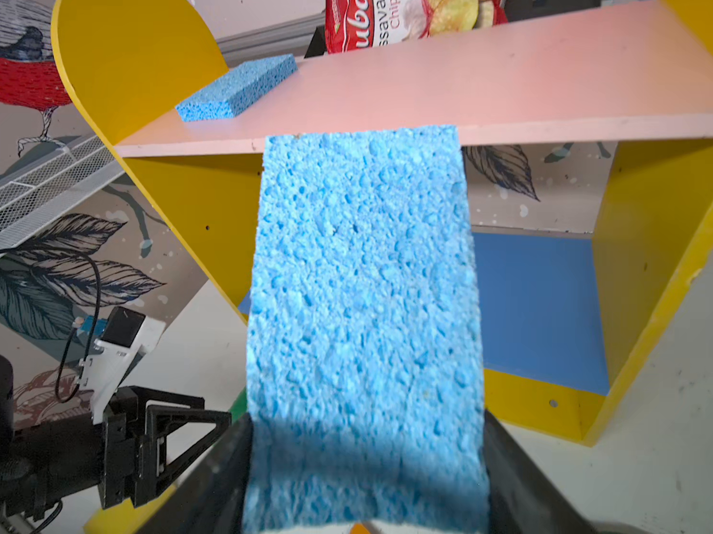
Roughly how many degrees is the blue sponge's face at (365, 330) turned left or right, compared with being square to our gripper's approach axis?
left by 7°
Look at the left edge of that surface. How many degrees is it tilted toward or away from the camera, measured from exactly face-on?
away from the camera by 5°
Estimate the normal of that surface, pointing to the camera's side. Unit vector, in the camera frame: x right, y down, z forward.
x=-0.11, y=-0.22, z=-0.97
